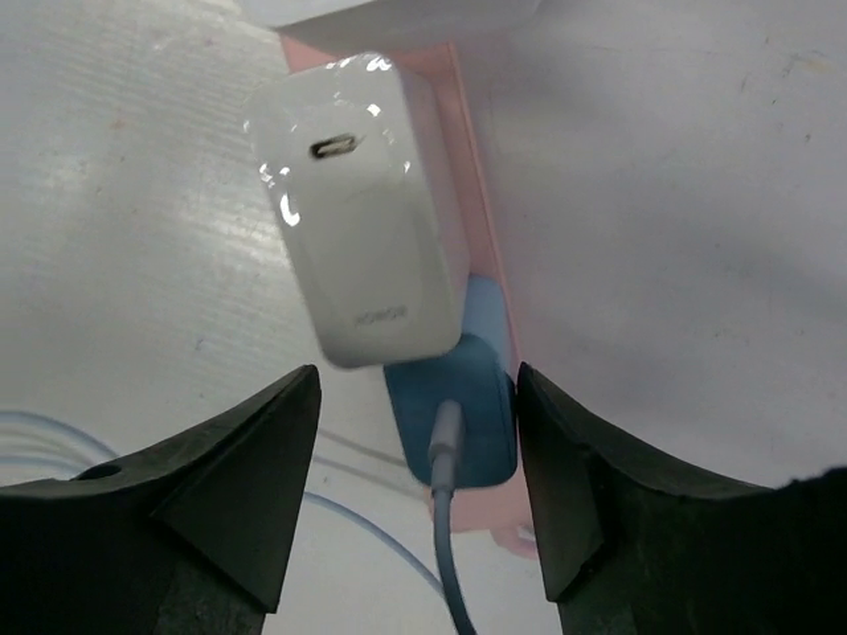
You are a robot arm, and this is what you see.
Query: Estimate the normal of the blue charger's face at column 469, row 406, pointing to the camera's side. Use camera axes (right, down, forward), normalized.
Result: (0.00, 0.34, -0.94)
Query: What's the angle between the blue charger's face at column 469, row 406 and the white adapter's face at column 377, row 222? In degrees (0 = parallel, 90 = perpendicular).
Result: 4 degrees
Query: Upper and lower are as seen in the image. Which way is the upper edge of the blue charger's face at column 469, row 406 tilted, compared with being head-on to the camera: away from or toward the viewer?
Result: toward
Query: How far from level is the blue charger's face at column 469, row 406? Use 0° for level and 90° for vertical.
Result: 2 degrees
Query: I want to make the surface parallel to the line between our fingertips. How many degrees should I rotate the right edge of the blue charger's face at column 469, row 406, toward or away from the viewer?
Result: turn it toward the viewer by 2 degrees
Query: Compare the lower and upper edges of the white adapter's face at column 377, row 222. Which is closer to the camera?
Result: upper
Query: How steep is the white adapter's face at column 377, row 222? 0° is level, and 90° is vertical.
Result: 6 degrees
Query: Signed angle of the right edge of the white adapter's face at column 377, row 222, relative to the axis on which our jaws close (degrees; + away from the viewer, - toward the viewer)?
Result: 5
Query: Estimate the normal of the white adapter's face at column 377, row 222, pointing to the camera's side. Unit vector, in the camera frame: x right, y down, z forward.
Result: (0.06, 0.33, -0.94)
